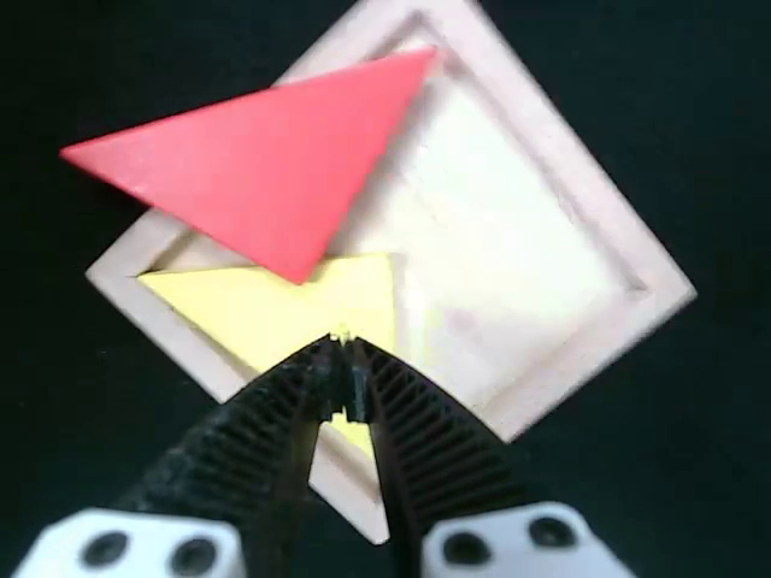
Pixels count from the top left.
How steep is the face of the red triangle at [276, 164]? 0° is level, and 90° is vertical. 5 degrees
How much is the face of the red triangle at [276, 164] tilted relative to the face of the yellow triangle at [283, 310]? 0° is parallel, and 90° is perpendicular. 4 degrees
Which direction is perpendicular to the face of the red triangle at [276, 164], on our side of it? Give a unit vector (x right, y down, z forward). (0.14, 0.27, -0.95)
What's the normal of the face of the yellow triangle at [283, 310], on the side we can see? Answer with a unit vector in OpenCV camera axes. (0.08, 0.24, -0.97)
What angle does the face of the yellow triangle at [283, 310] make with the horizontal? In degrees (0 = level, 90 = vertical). 2 degrees
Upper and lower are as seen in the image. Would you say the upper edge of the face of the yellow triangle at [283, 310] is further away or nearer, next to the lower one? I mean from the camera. Nearer
